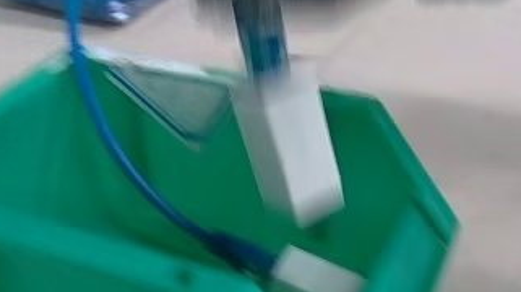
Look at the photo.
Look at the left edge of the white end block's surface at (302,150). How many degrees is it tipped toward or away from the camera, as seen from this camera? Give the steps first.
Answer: Normal (right, down, forward): x=0.47, y=0.00, z=-0.88
Result: 32 degrees toward
